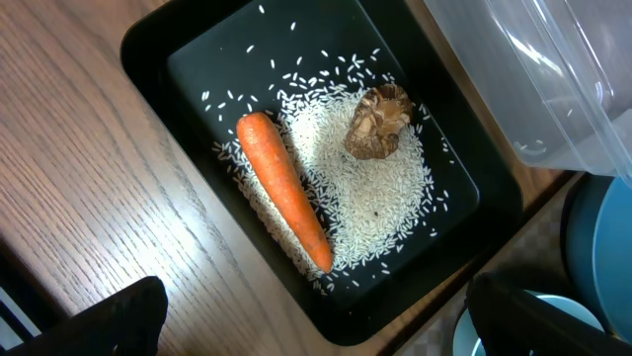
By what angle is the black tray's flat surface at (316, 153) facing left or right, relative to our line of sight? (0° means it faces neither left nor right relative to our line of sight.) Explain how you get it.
Normal (right, down, forward): x=0.11, y=0.05, z=-0.99
Result: right by 7°
